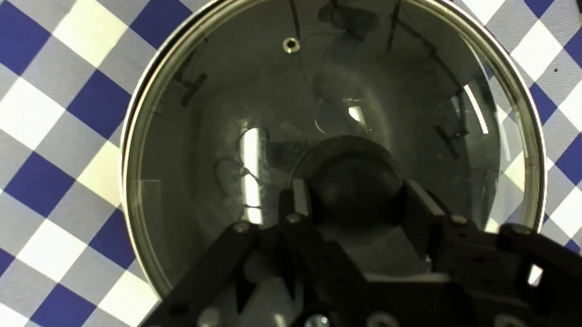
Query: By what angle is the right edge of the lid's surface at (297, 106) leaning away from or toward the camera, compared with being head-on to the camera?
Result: 4 degrees away
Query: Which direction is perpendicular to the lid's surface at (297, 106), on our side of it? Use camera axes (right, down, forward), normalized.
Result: [0.04, 0.12, -0.99]
